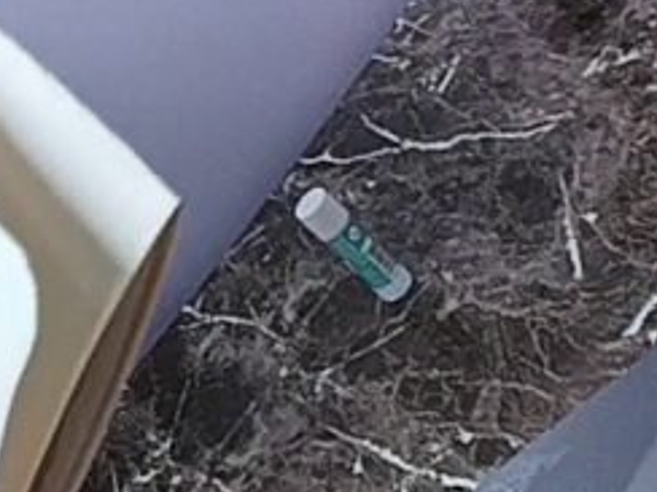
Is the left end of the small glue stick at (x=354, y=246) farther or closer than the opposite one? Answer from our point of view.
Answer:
closer
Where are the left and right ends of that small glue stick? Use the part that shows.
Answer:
(x=303, y=197) and (x=403, y=295)
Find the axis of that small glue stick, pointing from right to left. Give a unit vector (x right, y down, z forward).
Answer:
x=-0.64, y=-0.60, z=-0.48
